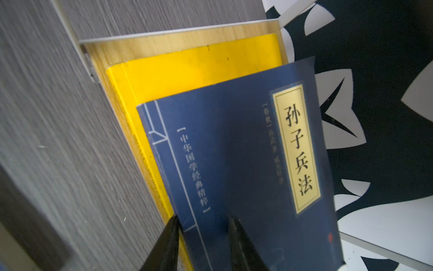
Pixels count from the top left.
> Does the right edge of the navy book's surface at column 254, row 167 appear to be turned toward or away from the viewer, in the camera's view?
away
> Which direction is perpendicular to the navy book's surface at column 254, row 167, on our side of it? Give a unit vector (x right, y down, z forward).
x=0.44, y=0.01, z=-0.90
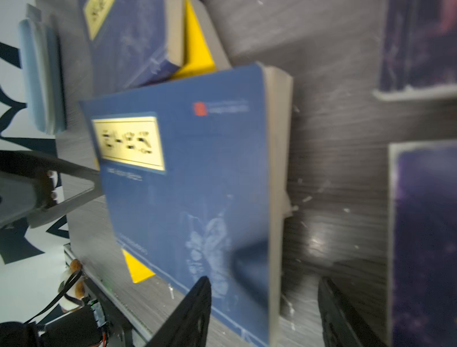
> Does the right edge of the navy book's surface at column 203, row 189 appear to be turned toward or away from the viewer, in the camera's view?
toward
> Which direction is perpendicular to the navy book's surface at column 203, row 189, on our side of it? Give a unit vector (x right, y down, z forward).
x=-0.68, y=0.22, z=-0.70
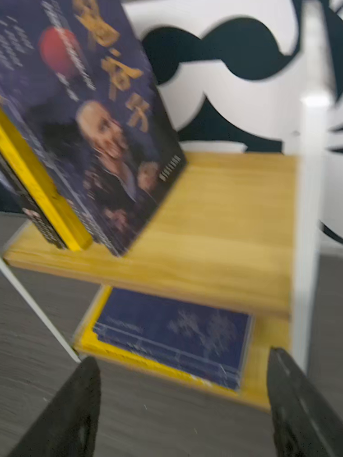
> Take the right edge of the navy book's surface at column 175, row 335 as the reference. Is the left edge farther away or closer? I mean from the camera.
farther away
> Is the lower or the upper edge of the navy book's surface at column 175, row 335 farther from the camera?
upper
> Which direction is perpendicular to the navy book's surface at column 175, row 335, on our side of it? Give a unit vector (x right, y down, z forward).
x=-0.22, y=-0.61, z=-0.76
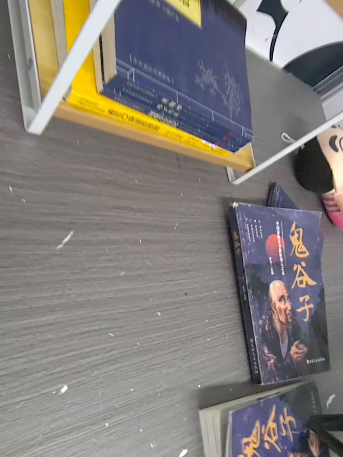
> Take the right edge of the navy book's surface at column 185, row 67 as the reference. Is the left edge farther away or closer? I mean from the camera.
closer
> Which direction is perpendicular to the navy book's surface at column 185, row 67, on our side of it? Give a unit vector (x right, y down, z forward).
x=0.70, y=-0.21, z=-0.69
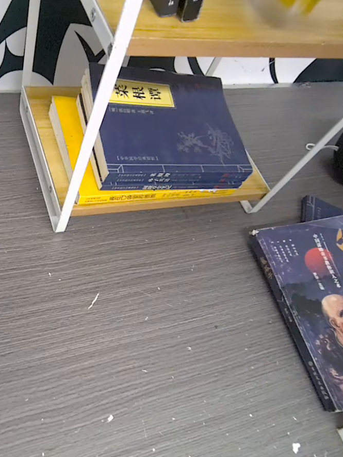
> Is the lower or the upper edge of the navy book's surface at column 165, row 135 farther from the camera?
upper
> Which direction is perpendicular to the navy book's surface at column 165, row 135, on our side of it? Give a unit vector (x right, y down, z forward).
x=0.52, y=-0.45, z=-0.72
